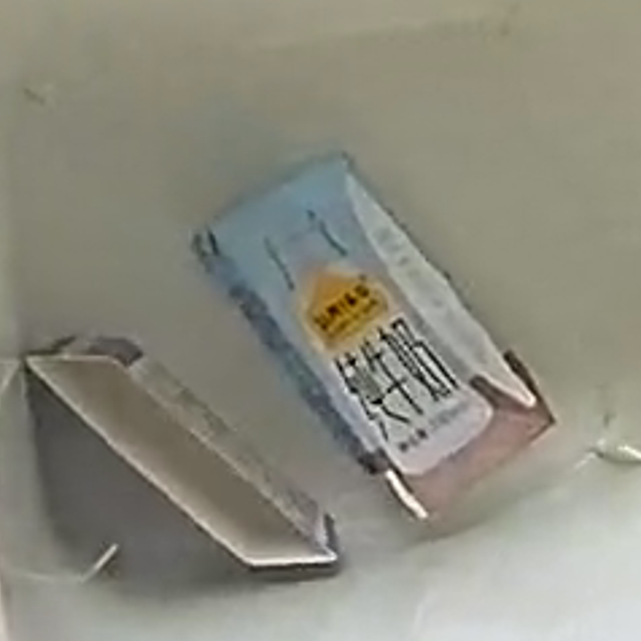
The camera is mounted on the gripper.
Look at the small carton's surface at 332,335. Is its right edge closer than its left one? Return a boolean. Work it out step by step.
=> Normal (right, down, forward): (0.28, -0.16, -0.95)
Result: False
